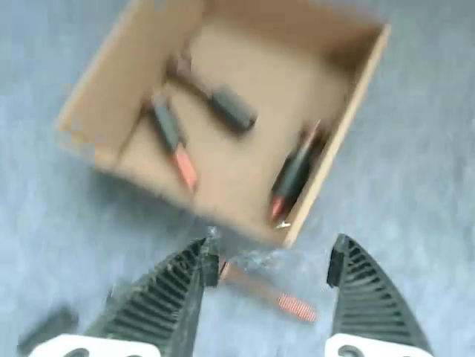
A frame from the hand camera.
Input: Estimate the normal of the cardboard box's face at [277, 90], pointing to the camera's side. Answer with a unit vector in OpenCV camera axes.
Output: [-0.06, -0.19, -0.98]
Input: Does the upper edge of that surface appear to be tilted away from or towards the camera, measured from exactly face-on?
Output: away from the camera
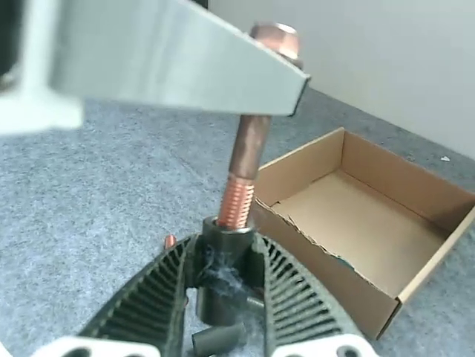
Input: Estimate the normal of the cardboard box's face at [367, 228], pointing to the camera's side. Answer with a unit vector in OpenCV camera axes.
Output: [0.04, -0.77, -0.63]
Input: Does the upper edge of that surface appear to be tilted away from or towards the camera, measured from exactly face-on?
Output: away from the camera
